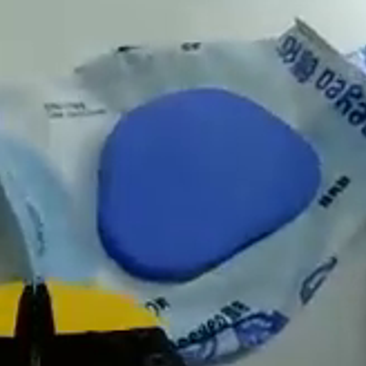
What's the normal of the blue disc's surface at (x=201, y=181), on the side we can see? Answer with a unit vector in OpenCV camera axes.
(0.48, -0.39, -0.79)
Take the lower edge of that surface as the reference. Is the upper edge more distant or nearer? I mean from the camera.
more distant
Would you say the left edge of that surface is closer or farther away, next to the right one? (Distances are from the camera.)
closer
